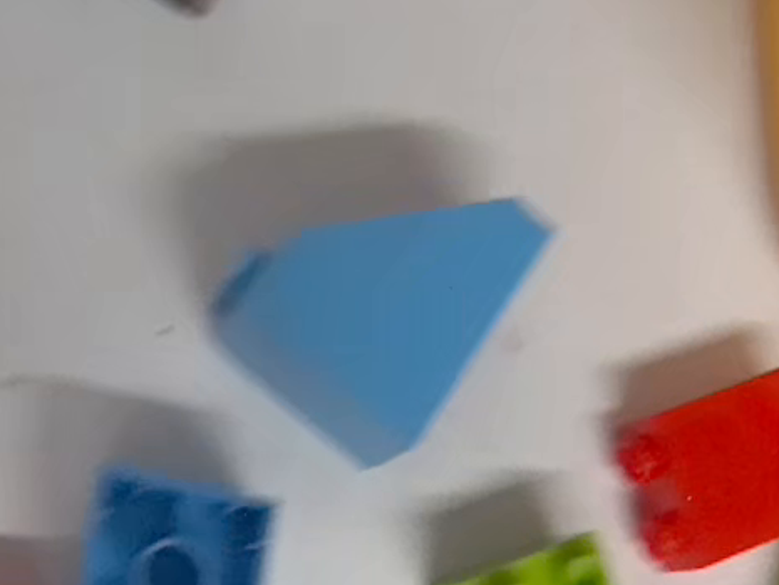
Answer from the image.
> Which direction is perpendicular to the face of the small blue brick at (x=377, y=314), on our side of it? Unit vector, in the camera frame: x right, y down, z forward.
(0.29, -0.23, -0.93)
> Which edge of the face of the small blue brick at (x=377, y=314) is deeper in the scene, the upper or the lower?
Upper
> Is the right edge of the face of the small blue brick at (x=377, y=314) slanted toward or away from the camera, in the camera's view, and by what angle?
16 deg away
